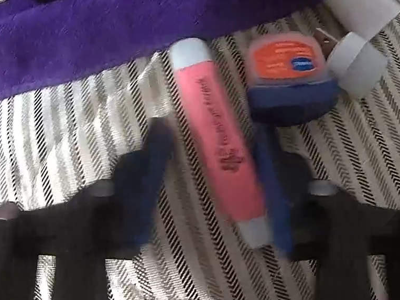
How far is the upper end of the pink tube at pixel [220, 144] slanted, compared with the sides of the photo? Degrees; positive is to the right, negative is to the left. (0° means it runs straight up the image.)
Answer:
-21
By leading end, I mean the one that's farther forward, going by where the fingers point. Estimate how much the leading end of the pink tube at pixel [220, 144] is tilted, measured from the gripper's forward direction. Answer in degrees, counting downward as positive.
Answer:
-47
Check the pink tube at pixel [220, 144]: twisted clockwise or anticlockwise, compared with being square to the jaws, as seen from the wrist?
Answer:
Anticlockwise
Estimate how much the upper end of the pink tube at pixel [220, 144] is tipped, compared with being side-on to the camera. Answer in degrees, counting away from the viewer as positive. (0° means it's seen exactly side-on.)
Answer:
10
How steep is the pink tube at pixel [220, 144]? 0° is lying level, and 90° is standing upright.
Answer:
1 degree
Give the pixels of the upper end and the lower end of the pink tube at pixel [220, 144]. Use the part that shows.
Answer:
[181, 40] and [262, 247]
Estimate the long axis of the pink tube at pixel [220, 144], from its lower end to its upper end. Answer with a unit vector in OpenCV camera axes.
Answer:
x=-0.34, y=-0.93, z=0.16
